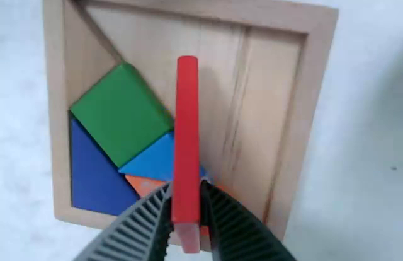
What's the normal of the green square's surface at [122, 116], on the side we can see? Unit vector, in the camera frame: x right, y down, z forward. [-0.10, 0.25, -0.96]
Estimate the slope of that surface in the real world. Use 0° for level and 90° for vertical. 3 deg
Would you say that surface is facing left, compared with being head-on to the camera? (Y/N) Y
